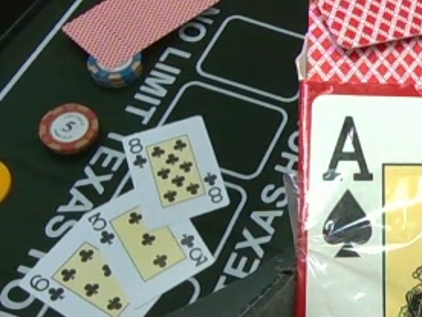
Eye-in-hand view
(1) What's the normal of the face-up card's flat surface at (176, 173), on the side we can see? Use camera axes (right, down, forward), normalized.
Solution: [-0.22, -0.47, -0.86]
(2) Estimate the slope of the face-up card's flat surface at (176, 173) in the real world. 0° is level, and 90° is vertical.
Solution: 0 degrees
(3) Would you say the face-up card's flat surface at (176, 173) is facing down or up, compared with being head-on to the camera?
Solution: up
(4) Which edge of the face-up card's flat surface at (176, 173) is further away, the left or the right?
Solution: left
